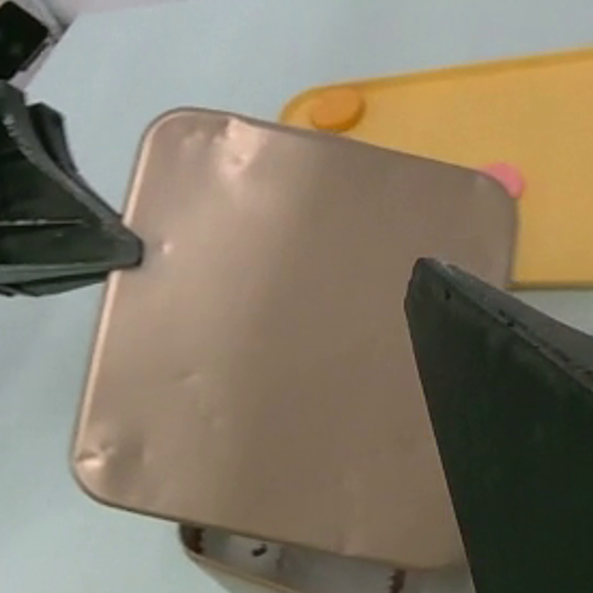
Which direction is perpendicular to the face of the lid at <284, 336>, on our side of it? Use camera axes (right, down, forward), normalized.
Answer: (0.19, -0.04, -0.98)
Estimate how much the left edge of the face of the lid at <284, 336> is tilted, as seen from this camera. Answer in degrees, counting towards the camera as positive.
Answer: 10
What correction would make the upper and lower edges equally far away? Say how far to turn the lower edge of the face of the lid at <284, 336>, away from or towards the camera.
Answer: 0°.
